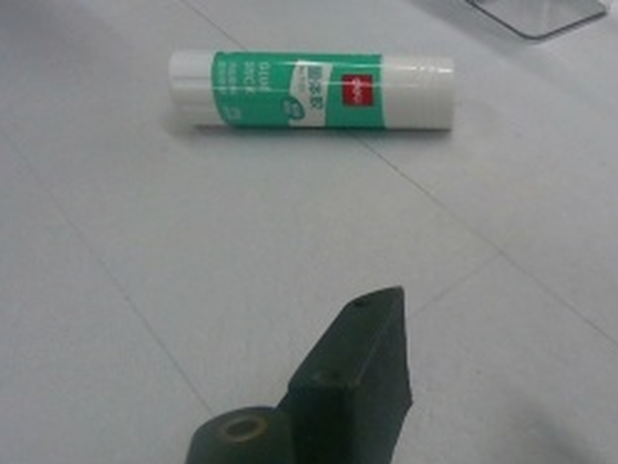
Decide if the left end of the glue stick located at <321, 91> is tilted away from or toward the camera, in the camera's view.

away

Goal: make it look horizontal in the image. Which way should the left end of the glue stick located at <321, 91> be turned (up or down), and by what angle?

turn it 2° down

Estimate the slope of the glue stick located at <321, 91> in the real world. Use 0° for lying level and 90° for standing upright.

0°

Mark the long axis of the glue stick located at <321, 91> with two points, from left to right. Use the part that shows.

<170, 87> and <453, 95>

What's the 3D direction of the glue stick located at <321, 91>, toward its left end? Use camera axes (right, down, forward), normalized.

(-0.97, 0.01, 0.23)

